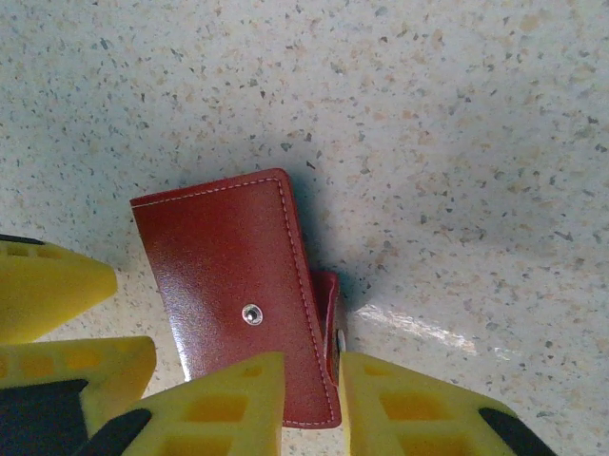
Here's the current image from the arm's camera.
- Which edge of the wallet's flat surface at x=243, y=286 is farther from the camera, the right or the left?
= The left edge.
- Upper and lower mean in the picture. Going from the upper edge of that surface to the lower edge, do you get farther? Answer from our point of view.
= Yes.
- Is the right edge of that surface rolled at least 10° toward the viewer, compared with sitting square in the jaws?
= Yes.
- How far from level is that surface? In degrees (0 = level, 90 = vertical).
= 2°.
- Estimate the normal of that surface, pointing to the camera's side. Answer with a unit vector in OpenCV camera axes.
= (-0.36, 0.25, -0.90)
